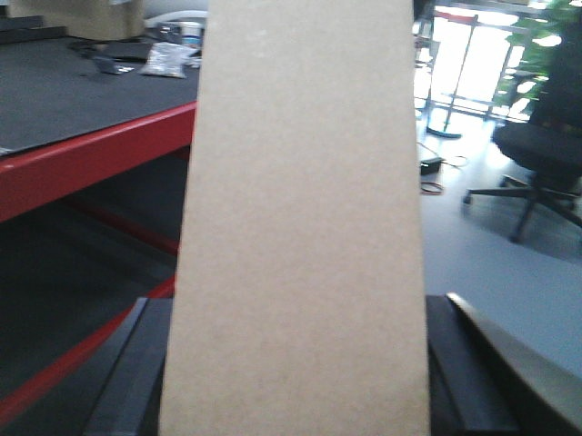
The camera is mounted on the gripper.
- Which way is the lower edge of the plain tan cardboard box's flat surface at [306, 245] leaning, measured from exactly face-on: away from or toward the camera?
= Toward the camera
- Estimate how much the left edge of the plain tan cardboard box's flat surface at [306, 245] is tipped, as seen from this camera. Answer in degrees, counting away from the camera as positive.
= -4
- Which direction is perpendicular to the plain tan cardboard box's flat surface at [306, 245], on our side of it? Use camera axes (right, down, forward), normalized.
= (0.04, -0.21, -0.98)
